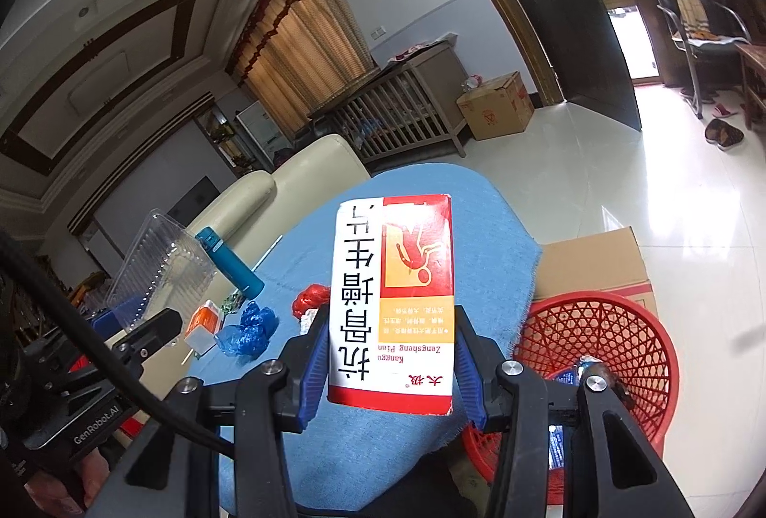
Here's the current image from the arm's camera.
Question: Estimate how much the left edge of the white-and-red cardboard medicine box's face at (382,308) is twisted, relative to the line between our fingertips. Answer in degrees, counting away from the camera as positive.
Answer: 14

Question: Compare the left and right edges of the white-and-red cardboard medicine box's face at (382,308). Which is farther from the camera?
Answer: left

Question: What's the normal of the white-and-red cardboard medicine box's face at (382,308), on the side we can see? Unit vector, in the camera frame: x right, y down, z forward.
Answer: [-0.25, -0.19, -0.95]

